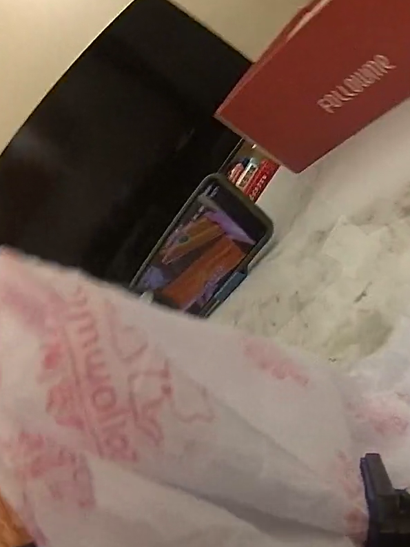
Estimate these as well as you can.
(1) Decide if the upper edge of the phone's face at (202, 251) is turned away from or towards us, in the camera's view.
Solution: towards
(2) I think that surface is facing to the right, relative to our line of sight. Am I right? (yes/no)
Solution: no
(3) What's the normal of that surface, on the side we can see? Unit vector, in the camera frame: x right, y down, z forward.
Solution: (-0.31, 0.33, -0.89)
